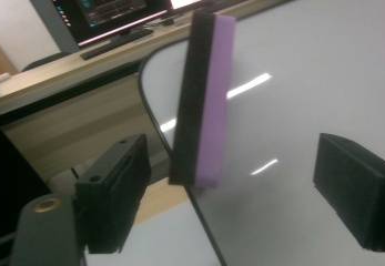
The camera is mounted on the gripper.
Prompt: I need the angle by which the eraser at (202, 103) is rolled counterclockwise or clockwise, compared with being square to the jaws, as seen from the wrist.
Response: CW by 8°

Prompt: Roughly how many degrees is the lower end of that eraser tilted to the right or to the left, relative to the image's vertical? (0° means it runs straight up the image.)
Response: Left by 7°

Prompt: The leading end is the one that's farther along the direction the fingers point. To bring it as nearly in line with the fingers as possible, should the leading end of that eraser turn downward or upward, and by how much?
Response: Turn it down by 64°

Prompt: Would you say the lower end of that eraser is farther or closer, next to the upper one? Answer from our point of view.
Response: Closer

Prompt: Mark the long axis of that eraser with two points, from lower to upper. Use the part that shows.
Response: (192, 186) and (214, 13)

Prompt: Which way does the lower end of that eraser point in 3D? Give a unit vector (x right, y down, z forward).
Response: (-0.13, 0.98, -0.14)

